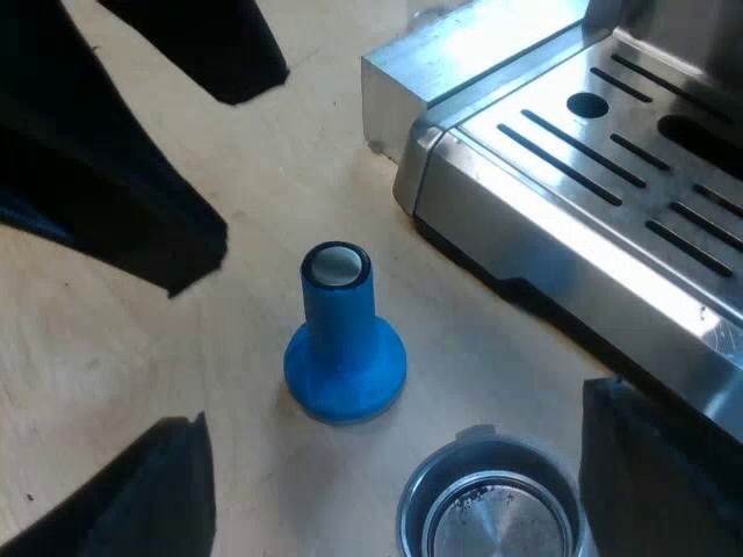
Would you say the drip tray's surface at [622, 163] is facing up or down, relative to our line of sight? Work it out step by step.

Normal (right, down, forward): x=-0.02, y=-0.63, z=-0.77
Result: up

